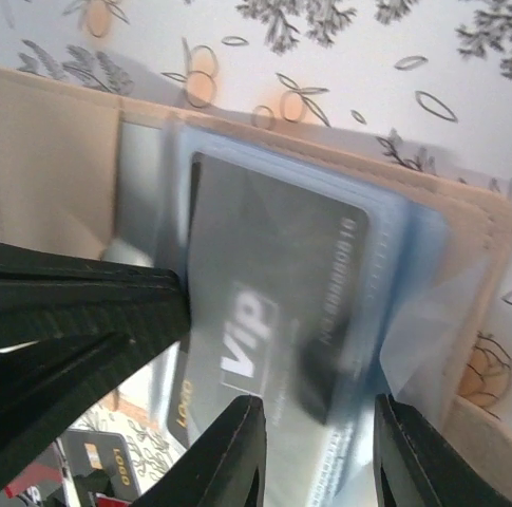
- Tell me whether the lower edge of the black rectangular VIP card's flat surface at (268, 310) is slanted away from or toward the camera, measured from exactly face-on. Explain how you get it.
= Normal (right, down, forward): (-0.67, 0.16, -0.72)
Result: Away.
